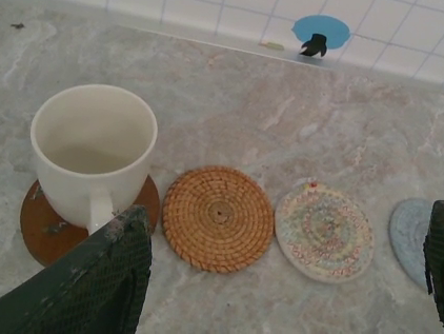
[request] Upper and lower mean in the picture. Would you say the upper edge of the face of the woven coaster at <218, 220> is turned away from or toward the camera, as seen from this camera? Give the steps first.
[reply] Normal (right, down, forward): [0.23, -0.55, -0.81]
Result: away
